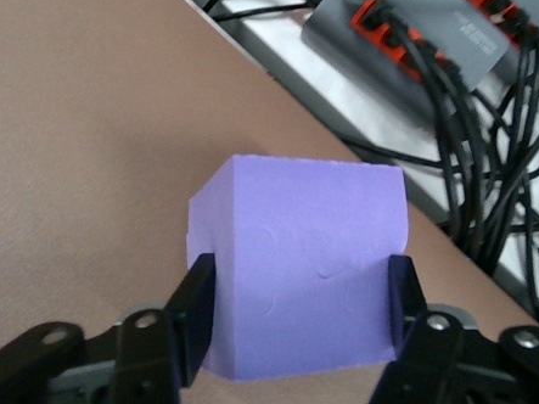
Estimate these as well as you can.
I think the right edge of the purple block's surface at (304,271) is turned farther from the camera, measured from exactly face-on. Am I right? yes
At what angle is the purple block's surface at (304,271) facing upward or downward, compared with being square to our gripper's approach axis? 25 deg upward
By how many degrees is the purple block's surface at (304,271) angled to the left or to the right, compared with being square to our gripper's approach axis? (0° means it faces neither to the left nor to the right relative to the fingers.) 28 deg to the right
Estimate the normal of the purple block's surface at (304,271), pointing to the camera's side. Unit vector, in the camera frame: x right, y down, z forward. (0.31, -0.16, -0.94)
